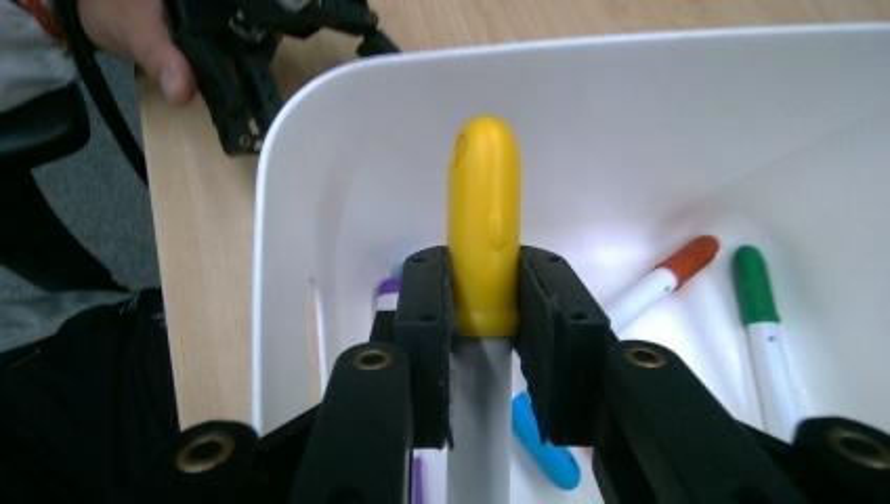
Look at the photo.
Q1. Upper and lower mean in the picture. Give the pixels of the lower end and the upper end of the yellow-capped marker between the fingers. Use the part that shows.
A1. (490,336) and (481,116)

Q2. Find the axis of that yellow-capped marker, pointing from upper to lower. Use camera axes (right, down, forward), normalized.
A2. (0.03, 1.00, -0.08)

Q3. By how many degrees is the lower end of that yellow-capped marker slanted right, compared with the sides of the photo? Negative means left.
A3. 2

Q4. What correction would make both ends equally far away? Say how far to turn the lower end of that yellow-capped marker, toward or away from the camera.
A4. Turn it 8 degrees away from the camera

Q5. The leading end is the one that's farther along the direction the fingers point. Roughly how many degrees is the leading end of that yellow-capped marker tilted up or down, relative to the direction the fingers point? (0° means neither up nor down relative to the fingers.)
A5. 67 degrees up

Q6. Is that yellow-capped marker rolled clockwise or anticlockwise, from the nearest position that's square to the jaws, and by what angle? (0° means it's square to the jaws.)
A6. 2 degrees anticlockwise

